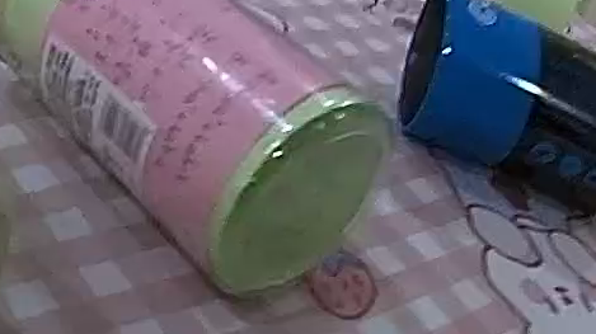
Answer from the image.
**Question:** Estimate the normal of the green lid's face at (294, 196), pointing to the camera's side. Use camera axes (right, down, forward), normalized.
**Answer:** x=0.67, y=0.54, z=-0.51

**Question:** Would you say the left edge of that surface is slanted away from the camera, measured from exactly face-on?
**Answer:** No.

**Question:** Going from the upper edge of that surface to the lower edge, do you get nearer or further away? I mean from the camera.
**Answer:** Further away.

